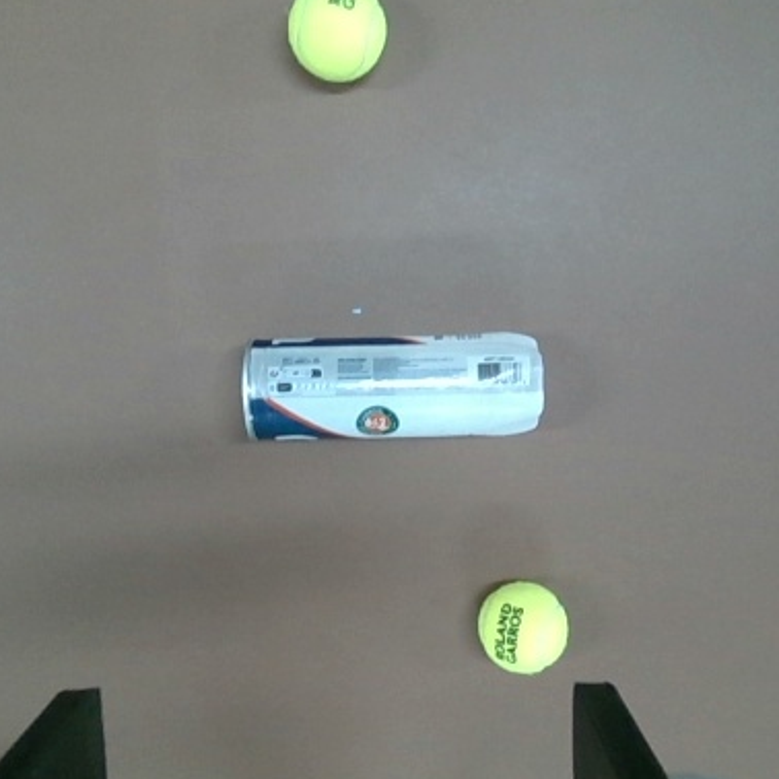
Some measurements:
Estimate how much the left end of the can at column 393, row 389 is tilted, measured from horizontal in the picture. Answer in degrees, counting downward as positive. 1
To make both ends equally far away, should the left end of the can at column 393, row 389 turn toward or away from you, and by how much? turn it away from me by 1°
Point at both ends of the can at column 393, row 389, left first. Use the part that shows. column 242, row 392 and column 543, row 385
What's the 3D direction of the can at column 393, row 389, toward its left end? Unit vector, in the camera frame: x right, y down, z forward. x=-1.00, y=0.02, z=-0.02
